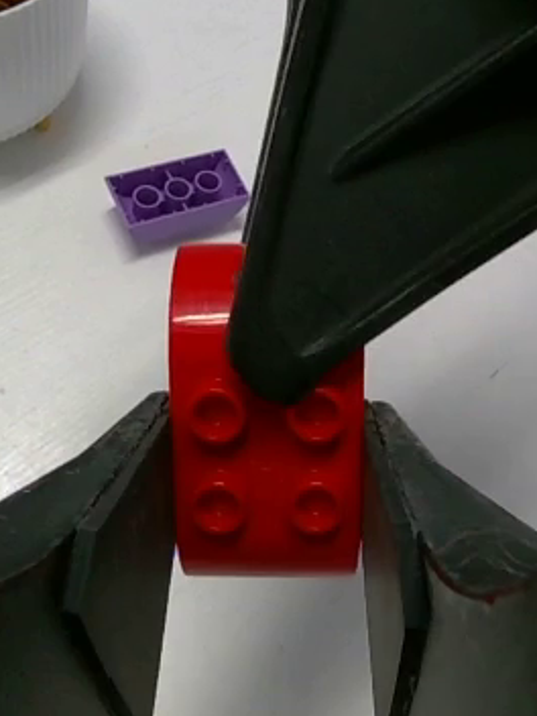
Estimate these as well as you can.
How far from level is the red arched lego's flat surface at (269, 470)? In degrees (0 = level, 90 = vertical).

42 deg

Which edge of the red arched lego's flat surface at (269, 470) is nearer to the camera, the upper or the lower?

upper

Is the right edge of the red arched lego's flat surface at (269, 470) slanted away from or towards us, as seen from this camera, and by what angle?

towards by 3 deg

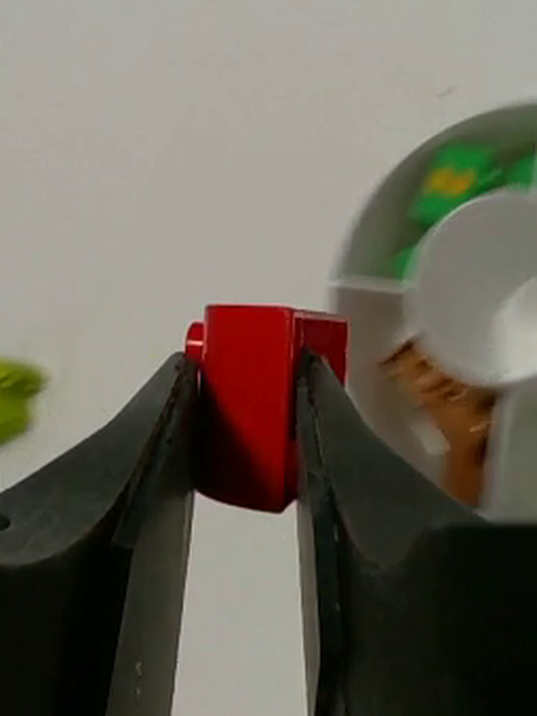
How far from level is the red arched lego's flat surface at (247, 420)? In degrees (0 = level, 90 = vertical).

10 deg

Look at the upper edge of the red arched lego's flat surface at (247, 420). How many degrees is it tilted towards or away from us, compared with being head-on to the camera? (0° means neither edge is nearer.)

away by 6 deg

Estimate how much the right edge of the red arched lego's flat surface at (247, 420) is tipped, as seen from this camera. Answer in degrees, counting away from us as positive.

-23

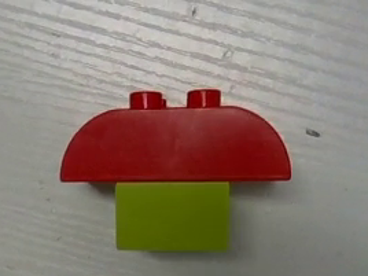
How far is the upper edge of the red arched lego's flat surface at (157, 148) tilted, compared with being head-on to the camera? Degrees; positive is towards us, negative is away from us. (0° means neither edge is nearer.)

-9

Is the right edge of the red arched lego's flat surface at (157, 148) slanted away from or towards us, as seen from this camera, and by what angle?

towards by 7 deg

